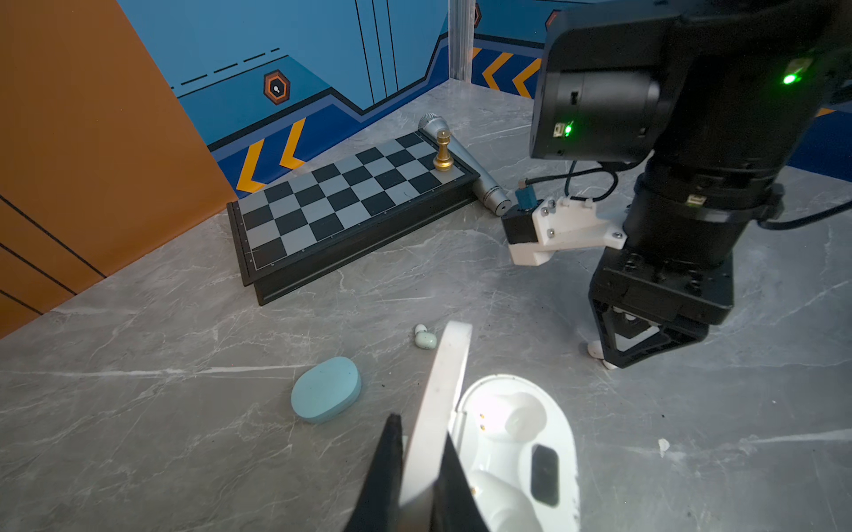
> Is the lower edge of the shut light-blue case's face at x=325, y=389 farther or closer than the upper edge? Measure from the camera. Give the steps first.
Normal (right, down, forward): (-0.04, -0.62, -0.78)
Result: closer
